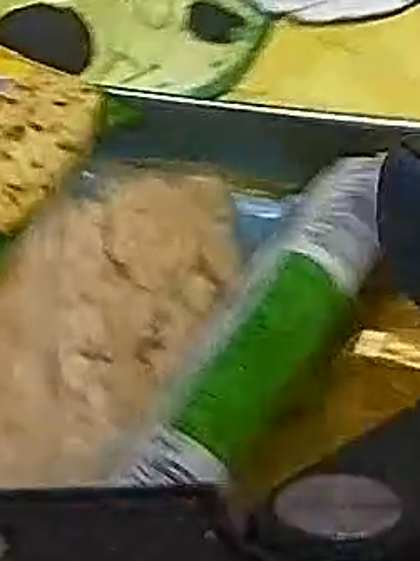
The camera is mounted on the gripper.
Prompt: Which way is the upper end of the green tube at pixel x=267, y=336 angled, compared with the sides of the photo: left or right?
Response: right

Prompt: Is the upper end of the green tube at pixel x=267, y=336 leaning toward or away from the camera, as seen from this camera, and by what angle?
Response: away from the camera by 37 degrees

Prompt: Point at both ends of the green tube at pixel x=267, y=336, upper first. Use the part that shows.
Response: x=380, y=155 and x=146, y=512

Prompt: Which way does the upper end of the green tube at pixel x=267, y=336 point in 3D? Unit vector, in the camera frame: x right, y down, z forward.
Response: [0.46, -0.66, 0.60]

